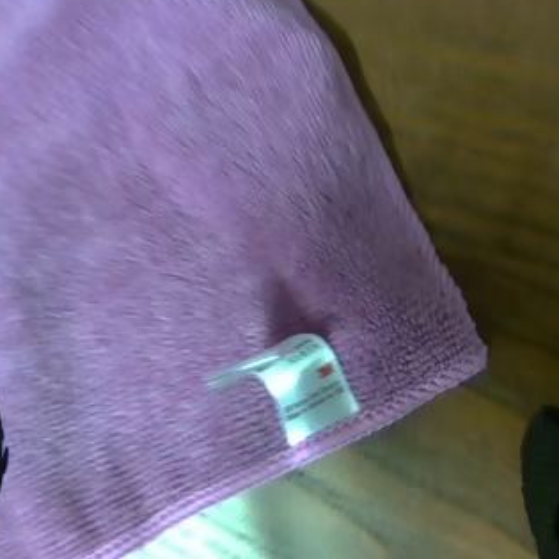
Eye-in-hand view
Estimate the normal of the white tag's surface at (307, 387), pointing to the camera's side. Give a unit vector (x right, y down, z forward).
[-0.31, -0.02, -0.95]
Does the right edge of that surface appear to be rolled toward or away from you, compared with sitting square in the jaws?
toward
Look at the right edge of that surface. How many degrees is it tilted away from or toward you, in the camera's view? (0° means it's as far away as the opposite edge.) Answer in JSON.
{"direction": "toward", "degrees": 15}
